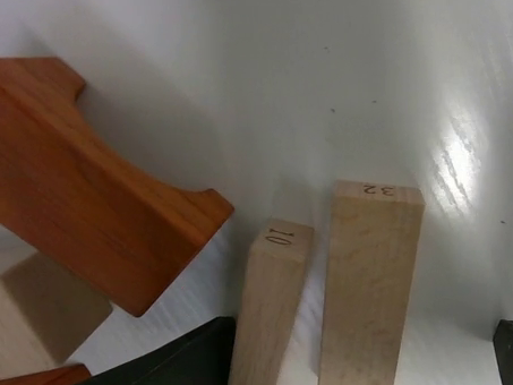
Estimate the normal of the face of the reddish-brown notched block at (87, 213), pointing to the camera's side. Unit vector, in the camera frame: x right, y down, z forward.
x=-0.20, y=0.27, z=-0.94
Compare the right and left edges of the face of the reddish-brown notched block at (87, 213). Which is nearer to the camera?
right
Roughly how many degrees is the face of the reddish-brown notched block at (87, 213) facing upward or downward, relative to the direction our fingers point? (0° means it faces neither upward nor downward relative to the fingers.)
24 deg up
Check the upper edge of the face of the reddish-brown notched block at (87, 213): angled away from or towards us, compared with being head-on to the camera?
towards
